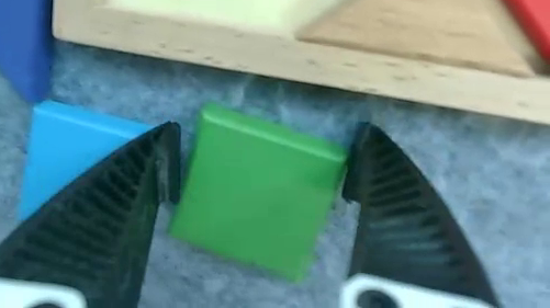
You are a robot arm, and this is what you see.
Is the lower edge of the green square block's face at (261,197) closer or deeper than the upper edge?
Deeper.

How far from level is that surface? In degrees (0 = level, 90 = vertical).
2 degrees.

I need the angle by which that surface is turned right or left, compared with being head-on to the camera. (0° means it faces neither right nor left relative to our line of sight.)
7 degrees left.

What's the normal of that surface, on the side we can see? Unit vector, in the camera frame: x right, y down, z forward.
x=-0.07, y=0.39, z=-0.92

